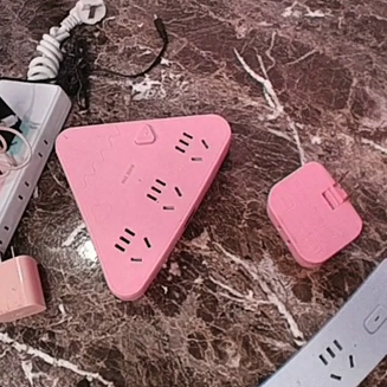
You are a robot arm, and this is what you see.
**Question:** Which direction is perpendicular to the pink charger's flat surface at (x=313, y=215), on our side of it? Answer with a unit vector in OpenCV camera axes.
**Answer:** [-0.09, -0.39, -0.92]

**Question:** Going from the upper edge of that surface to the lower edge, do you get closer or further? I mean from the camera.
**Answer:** Closer.

